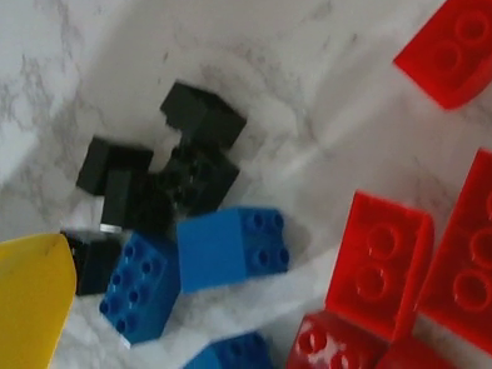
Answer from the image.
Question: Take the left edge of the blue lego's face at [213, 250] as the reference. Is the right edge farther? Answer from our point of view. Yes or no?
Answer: no

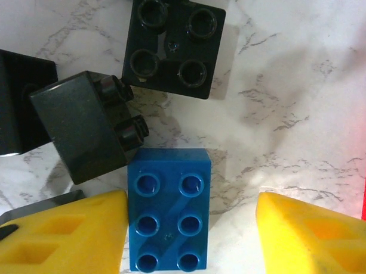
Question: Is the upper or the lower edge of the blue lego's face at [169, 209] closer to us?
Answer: the upper edge

